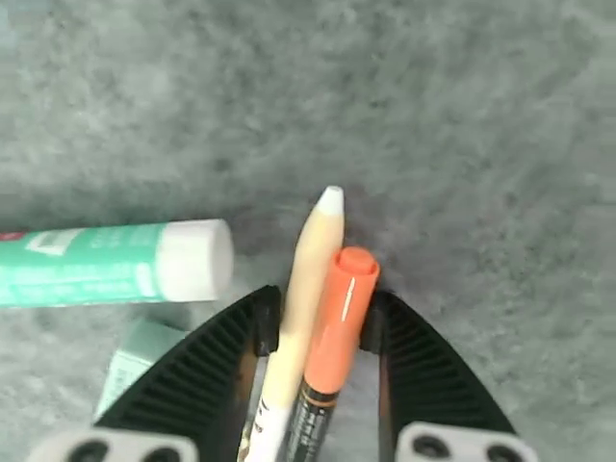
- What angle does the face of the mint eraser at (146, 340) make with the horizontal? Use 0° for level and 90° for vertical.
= 71 degrees
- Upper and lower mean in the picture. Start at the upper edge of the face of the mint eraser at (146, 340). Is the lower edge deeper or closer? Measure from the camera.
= closer
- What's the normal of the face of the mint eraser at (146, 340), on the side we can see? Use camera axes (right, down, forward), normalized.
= [0.29, -0.68, -0.68]
